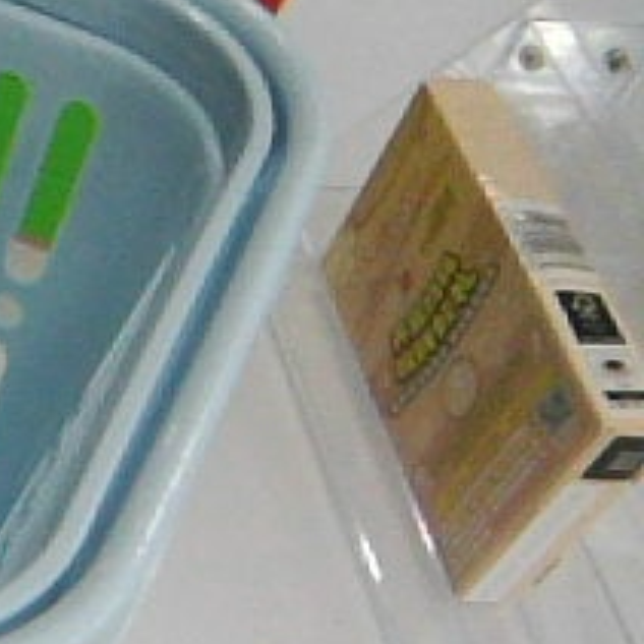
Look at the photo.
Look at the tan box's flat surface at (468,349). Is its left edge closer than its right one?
no
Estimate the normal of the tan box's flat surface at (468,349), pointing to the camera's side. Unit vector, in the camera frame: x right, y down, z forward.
[-0.88, -0.06, -0.47]
